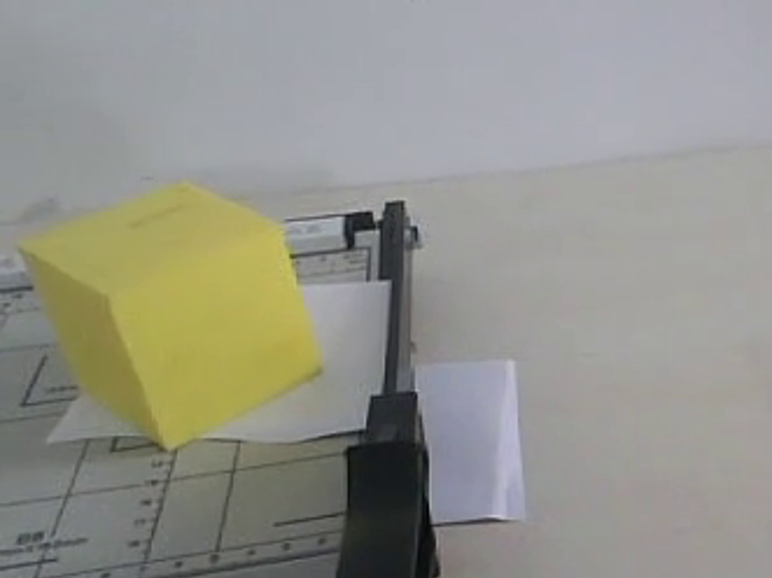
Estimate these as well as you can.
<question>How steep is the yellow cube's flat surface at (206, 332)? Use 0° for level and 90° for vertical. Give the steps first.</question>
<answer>Normal (right, down, forward): [0.64, 0.24, -0.73]
Up: [-0.18, -0.87, -0.46]
Result: 89 deg</answer>
